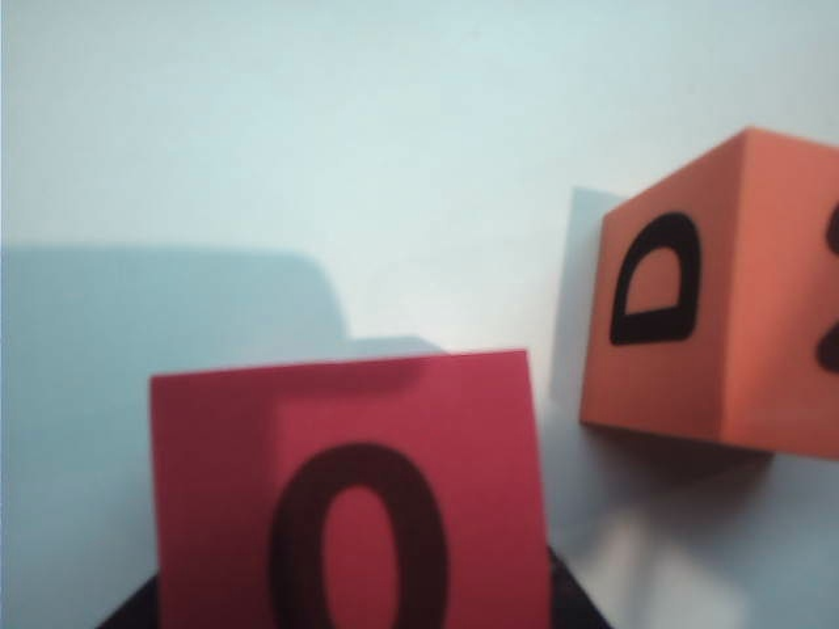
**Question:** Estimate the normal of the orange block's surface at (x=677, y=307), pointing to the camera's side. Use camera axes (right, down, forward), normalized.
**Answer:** x=-0.98, y=-0.16, z=-0.15

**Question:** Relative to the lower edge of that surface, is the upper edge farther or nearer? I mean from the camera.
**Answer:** farther

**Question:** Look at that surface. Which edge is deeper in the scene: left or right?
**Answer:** left

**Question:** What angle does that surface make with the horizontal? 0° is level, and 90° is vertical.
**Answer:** 89°

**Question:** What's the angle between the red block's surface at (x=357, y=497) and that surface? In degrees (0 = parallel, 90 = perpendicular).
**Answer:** 87°

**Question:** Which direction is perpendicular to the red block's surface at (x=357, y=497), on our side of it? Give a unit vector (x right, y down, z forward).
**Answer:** x=0.11, y=-0.09, z=-0.99

